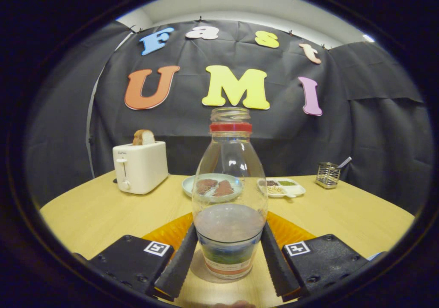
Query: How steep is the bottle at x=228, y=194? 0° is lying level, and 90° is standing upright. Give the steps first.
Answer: Ends: upper x=229, y=107; lower x=227, y=278
Axis, lower to upper (right, down, forward): (0.02, -1.00, 0.05)
Up: (0.03, -0.99, -0.14)
Result: 79 deg.
